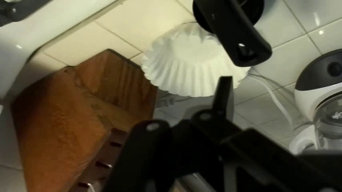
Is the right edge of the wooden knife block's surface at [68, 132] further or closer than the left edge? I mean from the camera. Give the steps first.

Normal (right, down, forward): (-0.67, -0.34, -0.66)
Result: Closer

